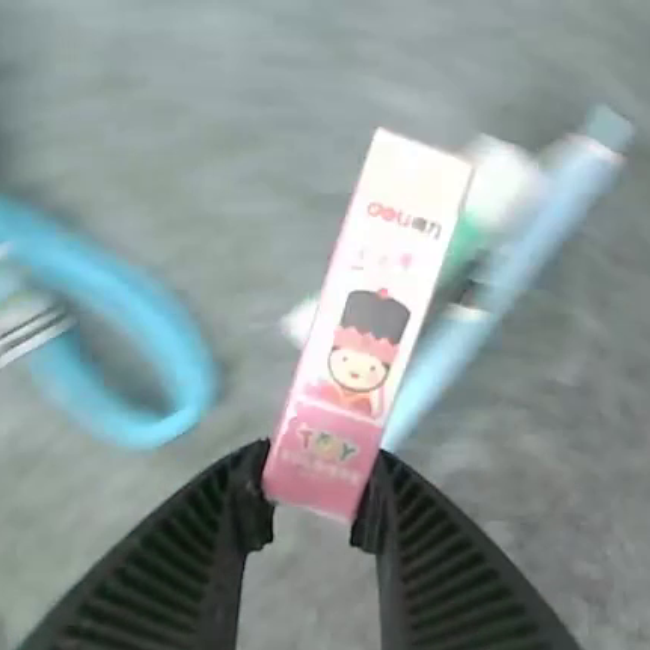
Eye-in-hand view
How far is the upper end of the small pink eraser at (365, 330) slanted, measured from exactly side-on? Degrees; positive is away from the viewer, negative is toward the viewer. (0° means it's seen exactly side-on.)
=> -8
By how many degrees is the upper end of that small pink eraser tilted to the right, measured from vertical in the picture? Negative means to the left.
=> 18
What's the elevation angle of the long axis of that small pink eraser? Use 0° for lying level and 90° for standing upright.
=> 3 degrees
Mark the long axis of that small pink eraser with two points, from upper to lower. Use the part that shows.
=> (425, 143) and (307, 512)
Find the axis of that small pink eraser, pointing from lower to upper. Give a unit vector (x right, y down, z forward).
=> (0.29, -0.95, -0.13)
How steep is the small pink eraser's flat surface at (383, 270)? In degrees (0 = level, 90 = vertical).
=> 2 degrees
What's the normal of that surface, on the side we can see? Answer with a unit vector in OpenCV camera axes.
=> (0.00, 0.11, -0.99)
